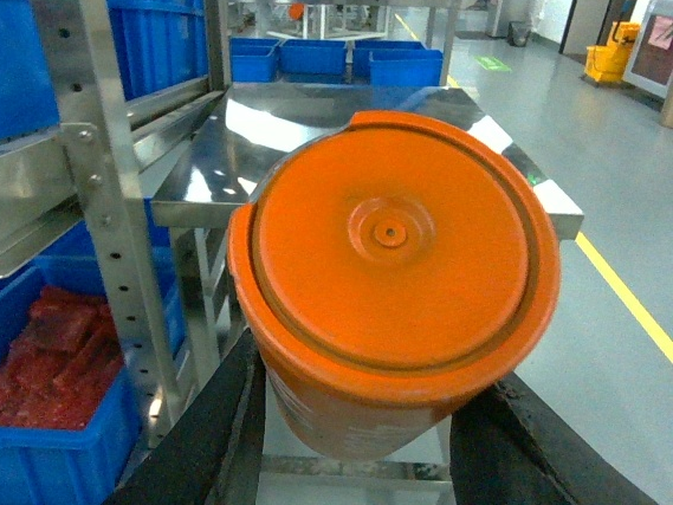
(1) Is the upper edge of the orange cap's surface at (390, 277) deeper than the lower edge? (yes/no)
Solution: yes
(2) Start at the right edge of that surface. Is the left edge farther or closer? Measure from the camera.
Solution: closer
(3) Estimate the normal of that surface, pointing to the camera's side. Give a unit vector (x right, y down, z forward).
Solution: x=0.10, y=-0.30, z=-0.95
